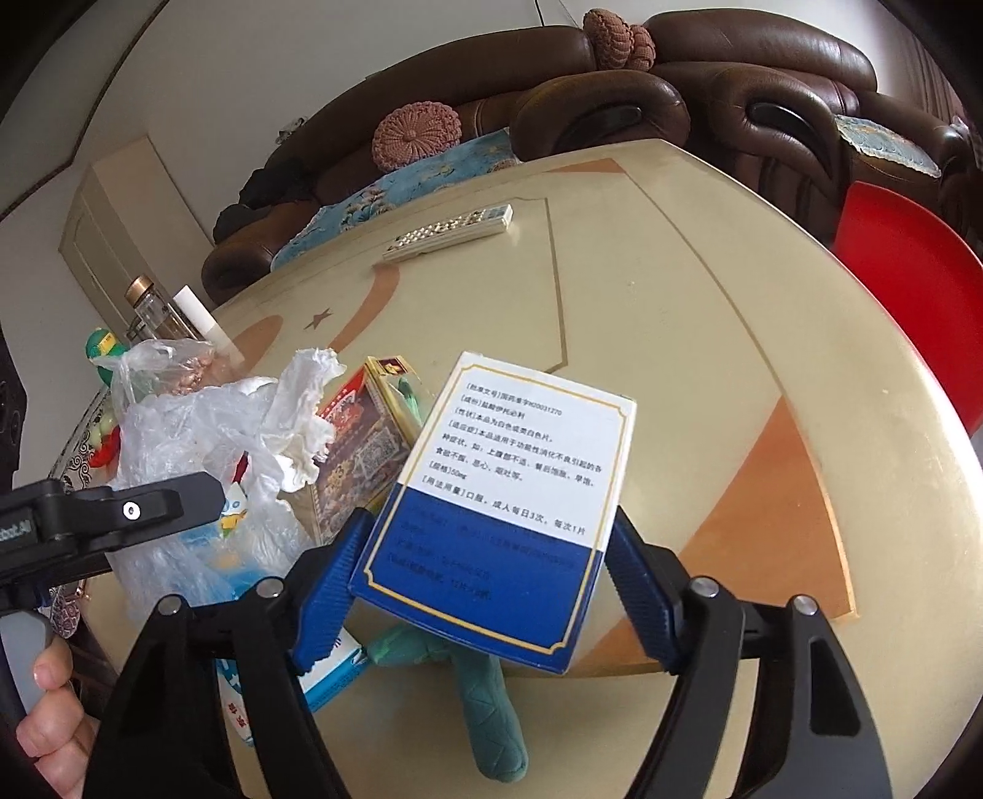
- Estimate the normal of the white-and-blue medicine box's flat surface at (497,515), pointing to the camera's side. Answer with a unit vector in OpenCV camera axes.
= [-0.05, -0.54, -0.84]
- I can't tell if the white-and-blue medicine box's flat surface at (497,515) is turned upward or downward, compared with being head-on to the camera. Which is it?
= up
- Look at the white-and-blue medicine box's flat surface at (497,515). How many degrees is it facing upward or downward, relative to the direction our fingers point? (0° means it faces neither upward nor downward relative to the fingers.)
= 45 degrees up
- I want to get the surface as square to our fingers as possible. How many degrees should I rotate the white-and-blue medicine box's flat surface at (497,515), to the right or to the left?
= turn it 6 degrees right
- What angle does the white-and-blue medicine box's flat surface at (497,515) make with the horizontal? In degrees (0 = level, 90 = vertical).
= 20 degrees
